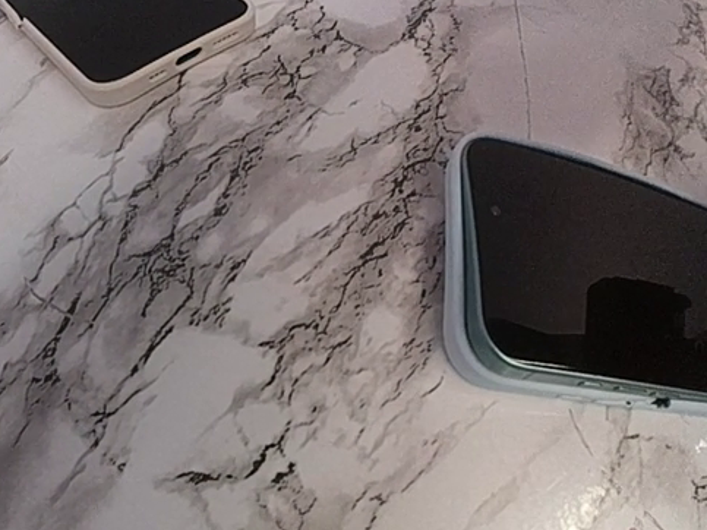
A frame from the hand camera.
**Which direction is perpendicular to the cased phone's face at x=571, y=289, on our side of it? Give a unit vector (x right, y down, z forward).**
(0.16, -0.46, -0.87)

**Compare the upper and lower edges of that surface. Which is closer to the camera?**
the lower edge

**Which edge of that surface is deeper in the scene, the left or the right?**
the right edge

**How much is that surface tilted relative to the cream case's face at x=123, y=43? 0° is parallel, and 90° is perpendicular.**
2 degrees

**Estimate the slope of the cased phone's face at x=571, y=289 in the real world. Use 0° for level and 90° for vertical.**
3 degrees

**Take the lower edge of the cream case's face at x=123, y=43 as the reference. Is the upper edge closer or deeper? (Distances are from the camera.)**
deeper

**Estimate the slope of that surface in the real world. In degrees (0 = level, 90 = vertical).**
1 degree

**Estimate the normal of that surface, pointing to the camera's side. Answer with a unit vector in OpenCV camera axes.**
(0.12, -0.45, -0.88)

